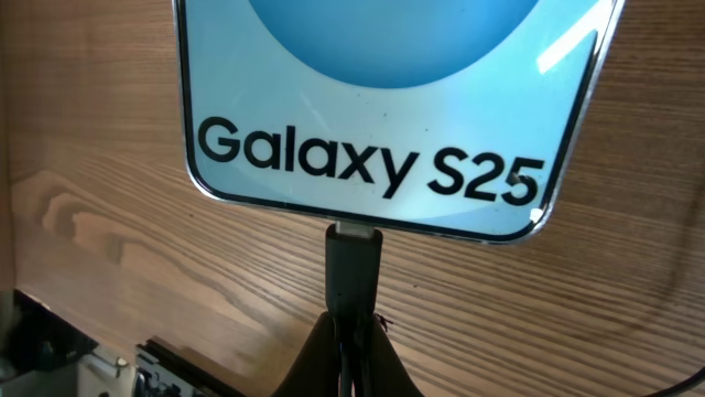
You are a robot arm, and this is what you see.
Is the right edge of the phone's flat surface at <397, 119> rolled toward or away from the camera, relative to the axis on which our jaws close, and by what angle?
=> Toward by 10 degrees
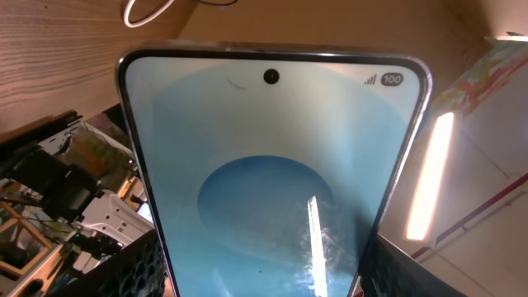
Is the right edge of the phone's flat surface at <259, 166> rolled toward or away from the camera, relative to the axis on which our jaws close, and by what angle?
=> Toward by 1 degree
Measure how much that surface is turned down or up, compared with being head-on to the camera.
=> Down by 33 degrees
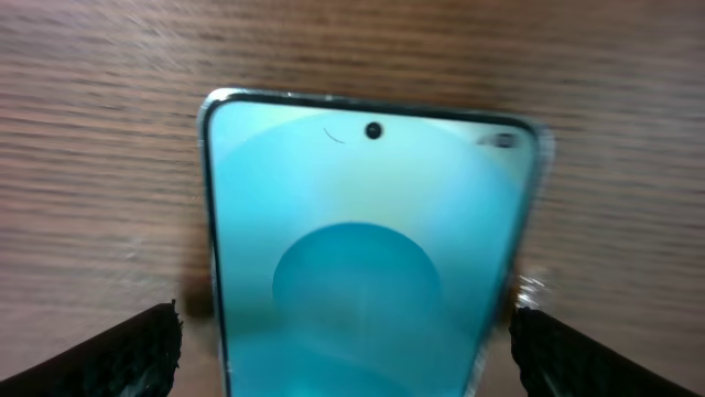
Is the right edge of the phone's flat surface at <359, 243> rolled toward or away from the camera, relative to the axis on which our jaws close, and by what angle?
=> 0 degrees
